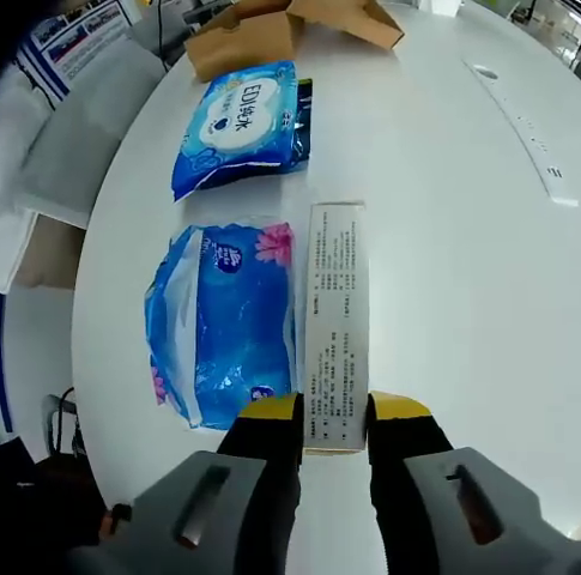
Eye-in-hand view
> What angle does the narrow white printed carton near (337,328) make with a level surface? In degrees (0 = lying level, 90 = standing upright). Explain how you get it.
Ends: upper (337,201); lower (337,453)
Axis, lower to upper (right, down, forward): x=0.04, y=-0.98, z=0.21
Up: x=-0.24, y=-0.22, z=-0.95
Result: 1°
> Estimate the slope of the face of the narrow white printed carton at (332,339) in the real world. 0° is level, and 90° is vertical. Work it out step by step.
Normal (right, down, forward): x=-0.18, y=-0.22, z=-0.96
Up: x=-0.24, y=-0.22, z=-0.95
Result: 3°
